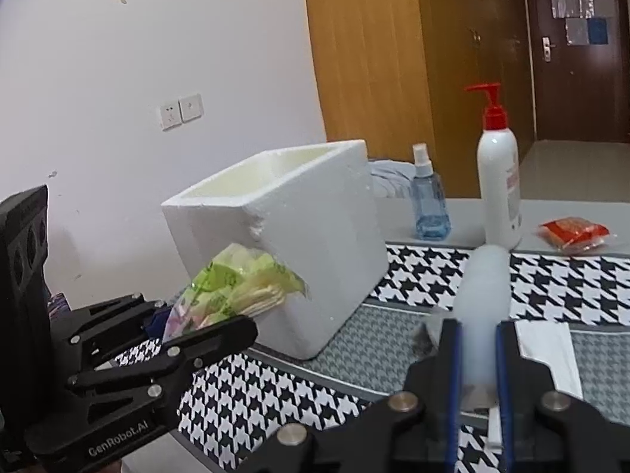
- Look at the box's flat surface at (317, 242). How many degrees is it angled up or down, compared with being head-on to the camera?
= down by 6 degrees
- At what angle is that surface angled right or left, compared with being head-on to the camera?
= right by 47 degrees
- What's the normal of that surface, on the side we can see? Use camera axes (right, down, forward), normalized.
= x=0.73, y=0.06, z=-0.68
